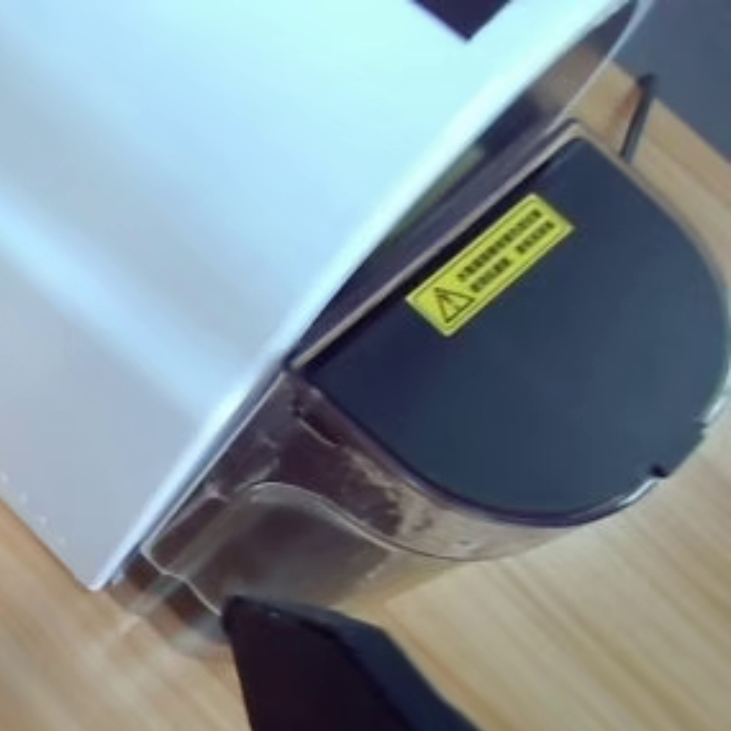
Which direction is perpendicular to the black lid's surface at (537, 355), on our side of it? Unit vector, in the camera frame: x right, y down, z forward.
x=0.44, y=-0.50, z=-0.75
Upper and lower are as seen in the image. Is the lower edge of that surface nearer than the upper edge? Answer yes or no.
yes
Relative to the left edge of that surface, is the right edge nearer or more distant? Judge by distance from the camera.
more distant
